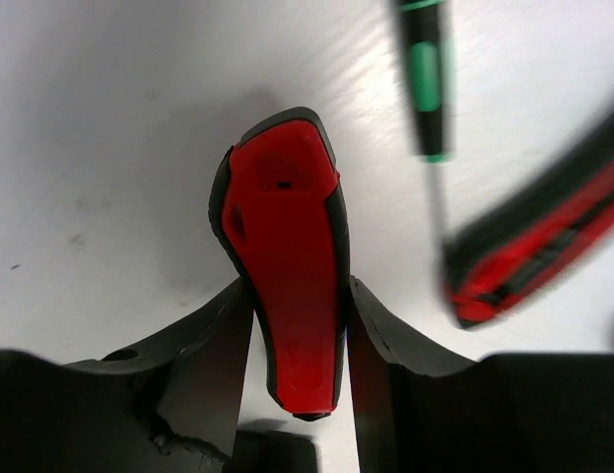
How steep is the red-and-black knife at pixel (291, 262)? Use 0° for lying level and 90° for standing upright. 8°
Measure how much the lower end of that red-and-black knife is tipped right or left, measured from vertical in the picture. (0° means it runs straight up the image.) 8° right
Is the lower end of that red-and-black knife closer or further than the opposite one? further
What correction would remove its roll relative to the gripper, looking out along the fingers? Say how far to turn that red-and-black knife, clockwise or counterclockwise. turn it 5° clockwise
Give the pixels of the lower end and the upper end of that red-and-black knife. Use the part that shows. (314, 420) and (269, 110)
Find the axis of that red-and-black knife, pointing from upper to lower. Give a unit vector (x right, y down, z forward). [0.08, 0.80, 0.60]
